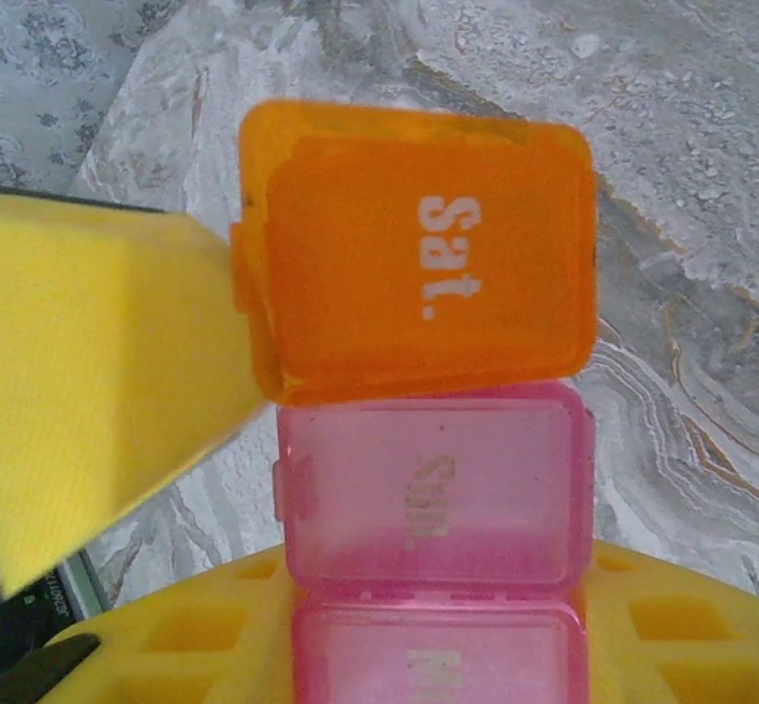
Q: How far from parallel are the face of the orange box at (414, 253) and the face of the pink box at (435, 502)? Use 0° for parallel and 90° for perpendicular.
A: 7°
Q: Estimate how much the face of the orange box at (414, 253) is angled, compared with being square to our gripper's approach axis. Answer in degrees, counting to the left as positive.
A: -4
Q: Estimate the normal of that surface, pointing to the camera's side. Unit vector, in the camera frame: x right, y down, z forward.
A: x=-0.03, y=0.09, z=-1.00
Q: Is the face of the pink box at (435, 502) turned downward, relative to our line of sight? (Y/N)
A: Y
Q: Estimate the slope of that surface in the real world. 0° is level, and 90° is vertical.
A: 35°
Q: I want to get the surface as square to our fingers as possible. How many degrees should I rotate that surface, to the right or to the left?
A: turn it 3° right
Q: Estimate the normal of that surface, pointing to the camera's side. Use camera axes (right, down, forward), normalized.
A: x=-0.14, y=0.13, z=-0.98
